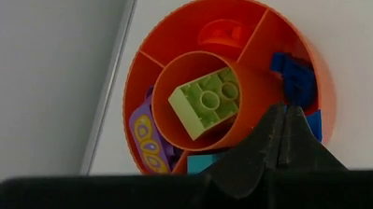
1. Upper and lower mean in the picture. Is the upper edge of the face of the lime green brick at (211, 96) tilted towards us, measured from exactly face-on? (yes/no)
No.
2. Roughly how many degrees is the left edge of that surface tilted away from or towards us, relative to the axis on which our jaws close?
Towards by 31 deg.
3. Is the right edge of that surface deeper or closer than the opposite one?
Deeper.
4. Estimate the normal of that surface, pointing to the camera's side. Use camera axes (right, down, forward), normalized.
[0.26, -0.33, -0.91]
